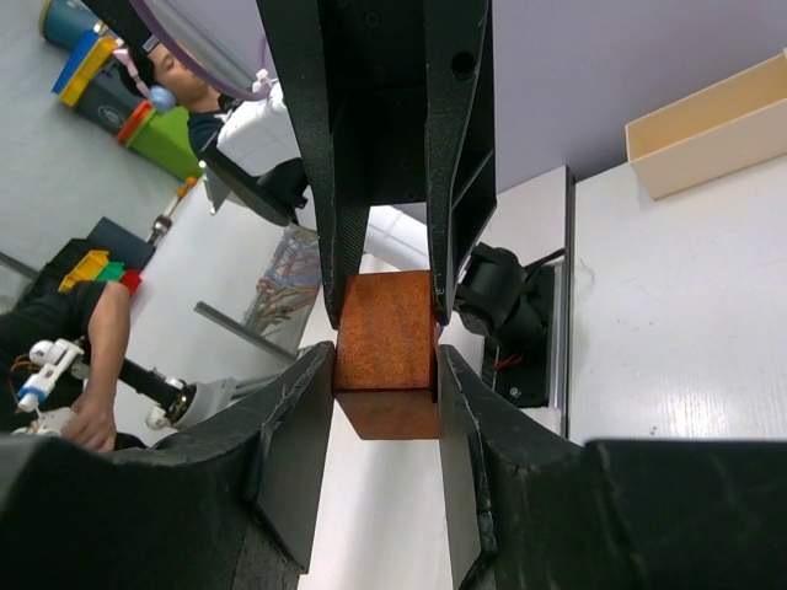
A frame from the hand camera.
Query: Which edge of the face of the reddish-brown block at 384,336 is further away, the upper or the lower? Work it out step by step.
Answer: Normal (right, down, forward): (-0.18, -0.53, -0.83)
Result: The upper edge
